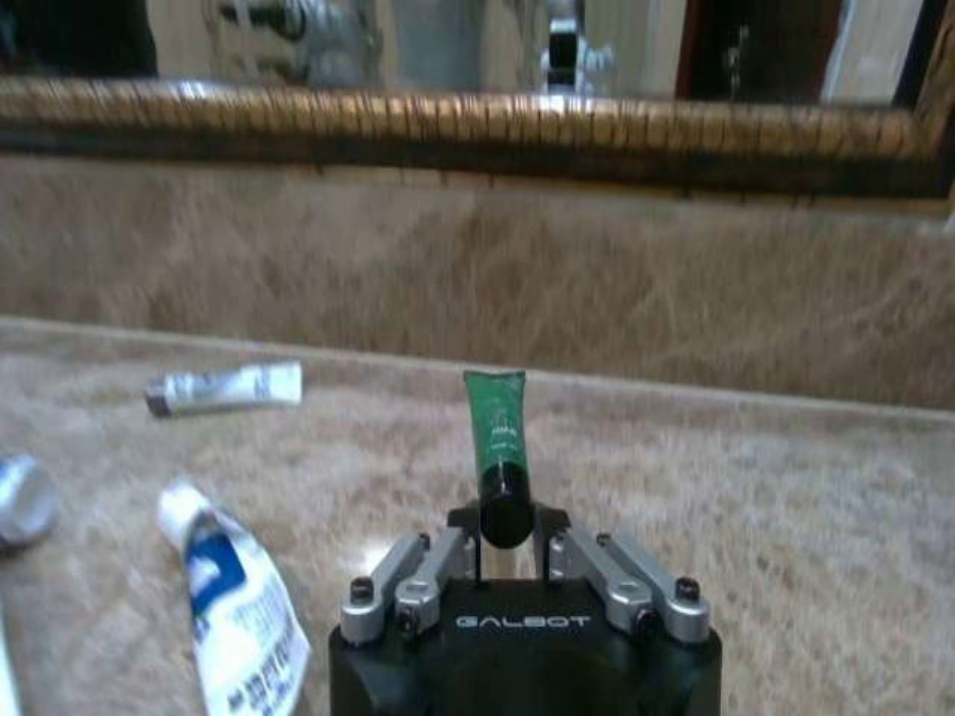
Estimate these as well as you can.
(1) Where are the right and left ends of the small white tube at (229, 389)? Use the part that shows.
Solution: (301, 380) and (146, 400)
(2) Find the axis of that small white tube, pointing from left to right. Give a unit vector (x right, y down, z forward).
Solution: x=0.95, y=-0.09, z=0.29
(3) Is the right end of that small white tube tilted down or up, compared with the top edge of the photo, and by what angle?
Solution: Up by 7 deg
